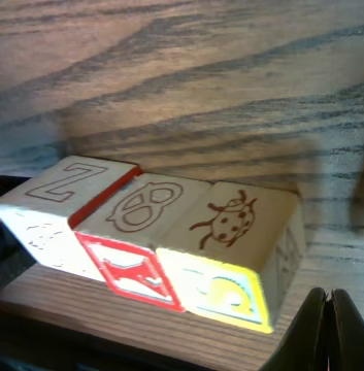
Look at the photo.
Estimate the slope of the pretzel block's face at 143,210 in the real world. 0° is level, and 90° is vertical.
90°
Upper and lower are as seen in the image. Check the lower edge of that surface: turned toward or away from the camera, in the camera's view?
Toward
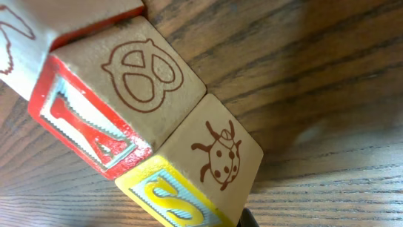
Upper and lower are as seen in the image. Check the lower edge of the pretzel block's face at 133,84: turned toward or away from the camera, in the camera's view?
Toward
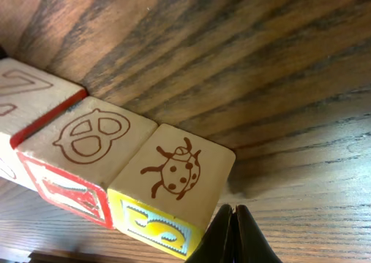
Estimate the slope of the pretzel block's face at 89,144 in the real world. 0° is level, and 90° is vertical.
85°
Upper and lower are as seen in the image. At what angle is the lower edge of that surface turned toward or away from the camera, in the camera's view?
38° toward
